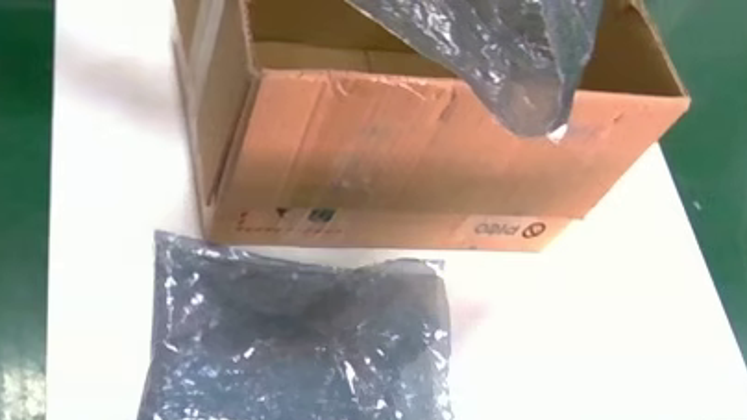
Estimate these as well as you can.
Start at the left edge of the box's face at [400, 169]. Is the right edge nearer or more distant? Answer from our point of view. more distant
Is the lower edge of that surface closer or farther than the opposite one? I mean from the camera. farther
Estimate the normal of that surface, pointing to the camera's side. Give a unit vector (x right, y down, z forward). [0.22, 0.78, -0.59]
